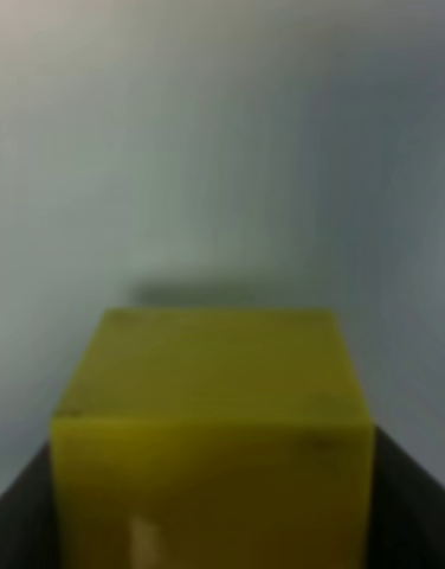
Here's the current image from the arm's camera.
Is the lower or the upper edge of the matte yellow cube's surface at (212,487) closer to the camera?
the upper edge
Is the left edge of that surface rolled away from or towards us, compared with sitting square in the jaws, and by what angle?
5 deg away from us
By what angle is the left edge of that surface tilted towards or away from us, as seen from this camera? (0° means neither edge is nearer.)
1 deg away from us
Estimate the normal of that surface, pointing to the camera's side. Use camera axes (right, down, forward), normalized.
[0.00, 0.24, -0.97]
